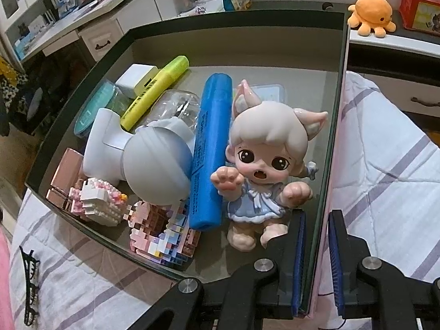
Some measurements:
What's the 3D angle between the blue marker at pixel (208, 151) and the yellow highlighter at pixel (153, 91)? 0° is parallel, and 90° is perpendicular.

32°

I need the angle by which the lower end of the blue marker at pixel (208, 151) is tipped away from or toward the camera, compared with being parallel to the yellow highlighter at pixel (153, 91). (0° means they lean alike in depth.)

toward by 16°

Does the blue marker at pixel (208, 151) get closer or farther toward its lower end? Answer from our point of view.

closer

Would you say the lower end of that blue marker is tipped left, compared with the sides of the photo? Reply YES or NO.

YES

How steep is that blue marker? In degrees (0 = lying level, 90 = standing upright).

6°

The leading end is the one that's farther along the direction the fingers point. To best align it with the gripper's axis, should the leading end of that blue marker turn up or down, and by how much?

turn it down by 48°

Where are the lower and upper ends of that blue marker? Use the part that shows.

(201, 230) and (223, 73)

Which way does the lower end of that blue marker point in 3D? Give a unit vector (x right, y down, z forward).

[-0.10, 0.91, -0.41]

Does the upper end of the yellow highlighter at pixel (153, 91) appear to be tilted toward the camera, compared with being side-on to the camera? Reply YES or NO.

NO

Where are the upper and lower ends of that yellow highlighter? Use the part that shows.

(186, 57) and (122, 128)

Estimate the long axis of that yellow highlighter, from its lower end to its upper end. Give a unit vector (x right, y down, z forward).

[0.58, -0.79, 0.17]

